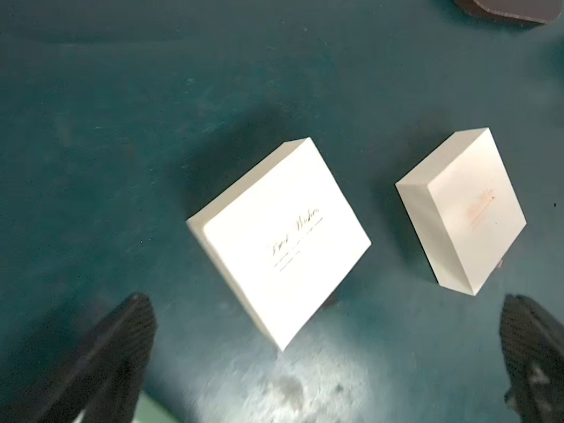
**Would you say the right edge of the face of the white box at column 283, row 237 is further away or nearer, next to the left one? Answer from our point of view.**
Further away

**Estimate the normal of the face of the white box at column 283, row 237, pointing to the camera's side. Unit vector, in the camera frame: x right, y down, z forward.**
[0.40, 0.06, -0.92]

